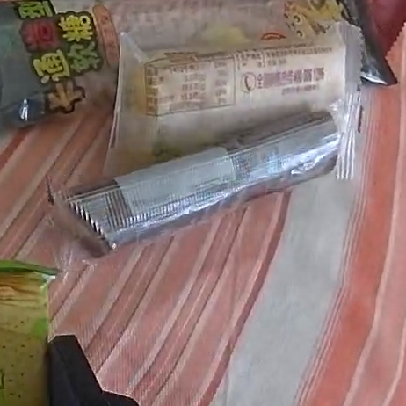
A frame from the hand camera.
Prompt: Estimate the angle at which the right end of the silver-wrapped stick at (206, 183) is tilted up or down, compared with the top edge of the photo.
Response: 19 deg up

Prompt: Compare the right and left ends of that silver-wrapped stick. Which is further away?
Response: right

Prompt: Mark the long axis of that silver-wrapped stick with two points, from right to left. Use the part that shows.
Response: (350, 131) and (58, 233)

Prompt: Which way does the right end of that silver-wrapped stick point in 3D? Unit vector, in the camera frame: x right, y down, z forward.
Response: x=0.78, y=-0.27, z=0.56

